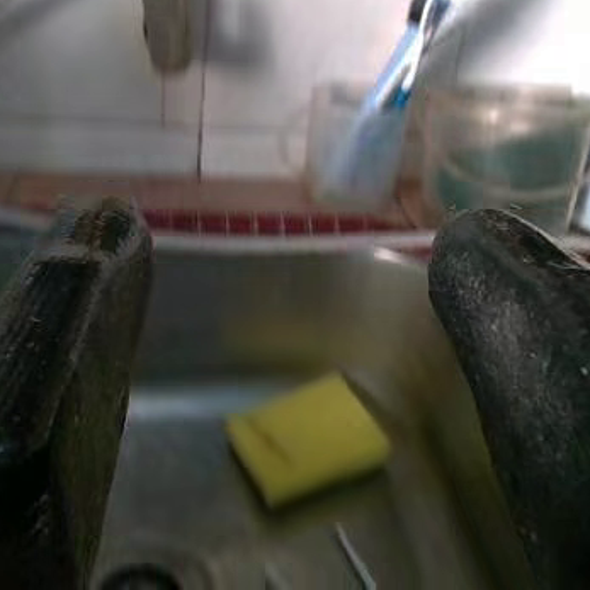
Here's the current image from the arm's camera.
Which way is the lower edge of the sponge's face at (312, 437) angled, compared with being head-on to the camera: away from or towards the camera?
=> Towards
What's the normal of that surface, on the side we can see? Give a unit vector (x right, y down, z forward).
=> (0.08, -0.67, -0.74)
